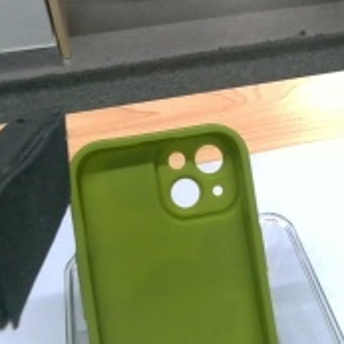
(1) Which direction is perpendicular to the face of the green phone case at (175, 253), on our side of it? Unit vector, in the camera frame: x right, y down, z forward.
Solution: [0.14, 0.05, -0.99]
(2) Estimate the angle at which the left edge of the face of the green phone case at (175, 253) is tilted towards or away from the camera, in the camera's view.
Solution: 9° towards
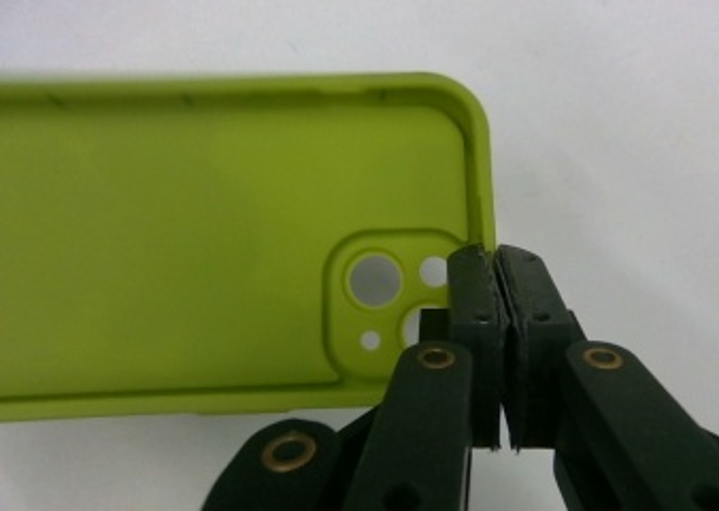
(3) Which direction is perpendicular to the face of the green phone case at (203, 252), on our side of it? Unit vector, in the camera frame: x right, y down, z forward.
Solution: [-0.18, -0.07, -0.98]
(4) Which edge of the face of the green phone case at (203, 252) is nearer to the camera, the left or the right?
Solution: right
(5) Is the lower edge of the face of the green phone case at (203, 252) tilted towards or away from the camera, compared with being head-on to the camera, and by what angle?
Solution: 5° towards
